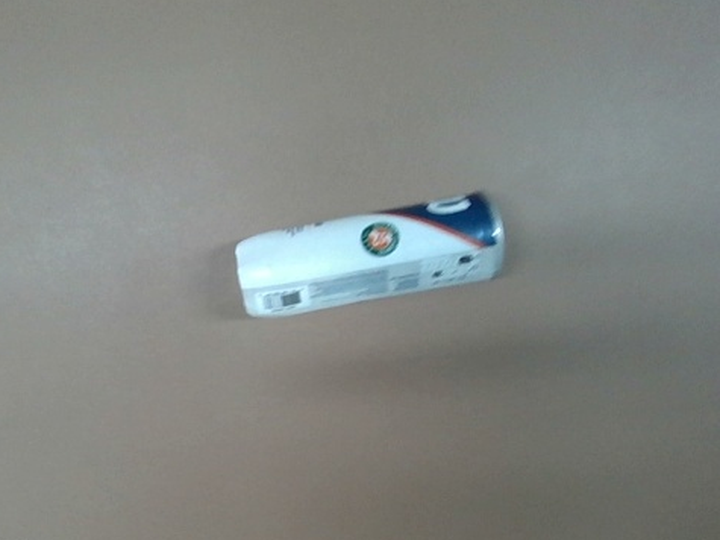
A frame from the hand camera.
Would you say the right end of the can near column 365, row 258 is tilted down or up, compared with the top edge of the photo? up
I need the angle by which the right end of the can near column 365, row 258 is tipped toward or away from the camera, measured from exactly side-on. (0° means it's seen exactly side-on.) 8° away
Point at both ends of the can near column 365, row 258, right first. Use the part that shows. column 503, row 231 and column 239, row 282
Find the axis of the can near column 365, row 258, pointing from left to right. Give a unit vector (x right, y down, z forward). [0.98, -0.17, 0.12]
